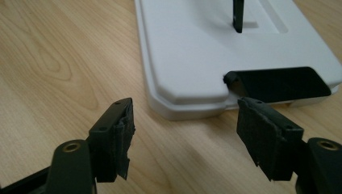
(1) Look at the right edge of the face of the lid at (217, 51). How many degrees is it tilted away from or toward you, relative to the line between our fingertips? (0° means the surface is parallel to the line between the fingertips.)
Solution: Away by 8 deg
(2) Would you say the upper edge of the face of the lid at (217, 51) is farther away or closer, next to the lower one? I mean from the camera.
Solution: Farther away
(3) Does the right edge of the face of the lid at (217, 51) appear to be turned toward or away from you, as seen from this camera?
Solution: Away
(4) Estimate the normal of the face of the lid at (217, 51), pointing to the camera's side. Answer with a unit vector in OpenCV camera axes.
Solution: x=0.15, y=-0.48, z=-0.86
